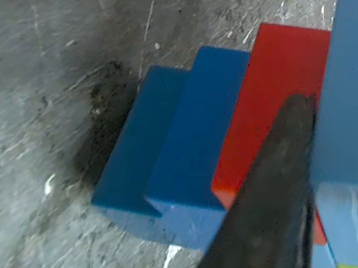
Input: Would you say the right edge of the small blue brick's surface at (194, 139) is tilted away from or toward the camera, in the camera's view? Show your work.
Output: Normal (right, down, forward): [-0.29, -0.33, -0.90]
Result: Toward
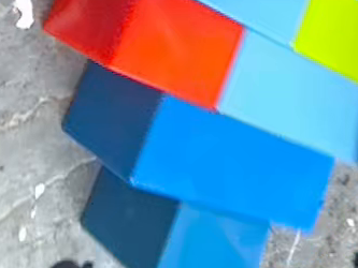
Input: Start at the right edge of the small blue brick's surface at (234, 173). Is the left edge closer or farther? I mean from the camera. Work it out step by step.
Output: Normal (right, down, forward): [0.59, 0.30, -0.75]
Result: Closer
